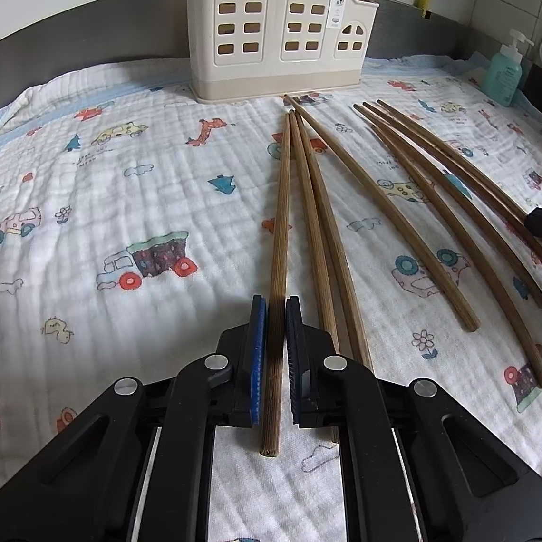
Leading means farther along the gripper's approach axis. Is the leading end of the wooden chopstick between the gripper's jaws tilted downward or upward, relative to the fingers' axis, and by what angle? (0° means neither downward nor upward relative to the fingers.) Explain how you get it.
Ends: upper (287, 115); lower (268, 456)
Axis, lower to upper (right, down, forward): (0.06, -0.86, 0.51)
Fingers: (0.01, -0.39, 0.92)
Result: 36 degrees up
